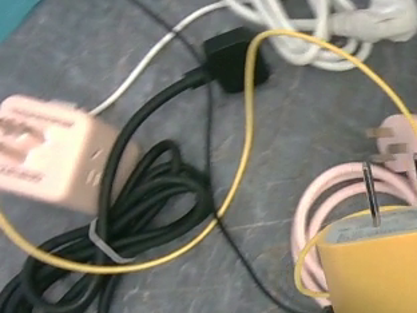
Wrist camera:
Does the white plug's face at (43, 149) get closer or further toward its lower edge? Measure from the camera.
Closer.
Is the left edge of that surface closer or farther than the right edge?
Farther.
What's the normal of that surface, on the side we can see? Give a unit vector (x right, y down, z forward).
x=-0.26, y=-0.23, z=-0.94
